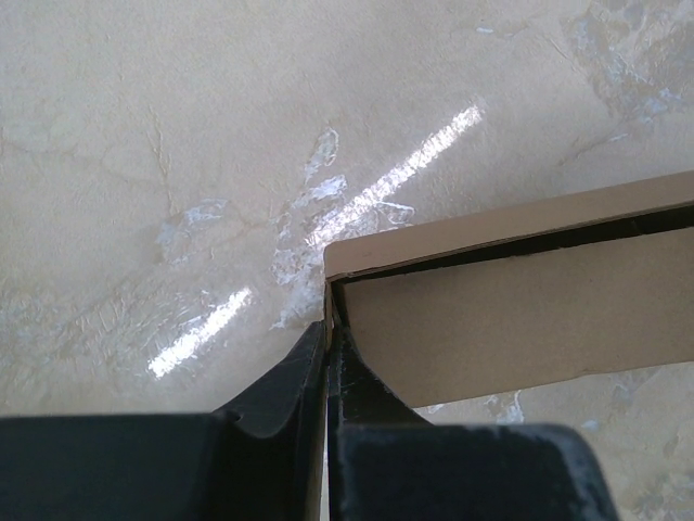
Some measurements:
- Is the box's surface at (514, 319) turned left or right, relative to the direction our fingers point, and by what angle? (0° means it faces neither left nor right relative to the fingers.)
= right by 2 degrees
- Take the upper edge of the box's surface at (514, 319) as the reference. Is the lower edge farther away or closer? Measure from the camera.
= farther away
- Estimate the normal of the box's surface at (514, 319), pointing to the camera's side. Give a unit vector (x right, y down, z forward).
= x=0.03, y=0.16, z=-0.99
